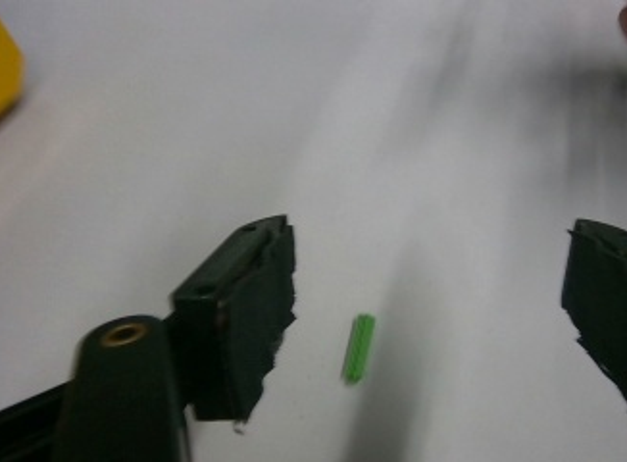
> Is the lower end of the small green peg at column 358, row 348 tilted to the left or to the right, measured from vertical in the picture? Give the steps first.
Ends: lower column 350, row 384; upper column 366, row 313
Result: Left
